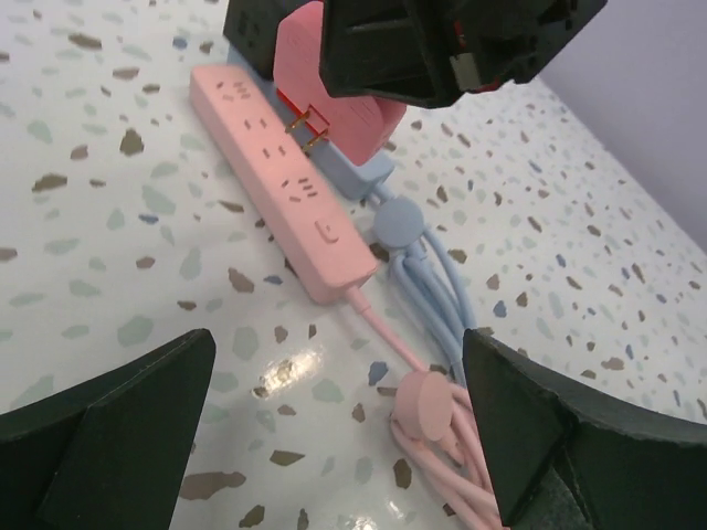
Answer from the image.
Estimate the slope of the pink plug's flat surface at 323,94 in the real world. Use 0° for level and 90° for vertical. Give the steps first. Normal (right, down, forward): x=-0.67, y=0.61, z=-0.42
Up: x=0.40, y=-0.52, z=-0.76
Result: 75°
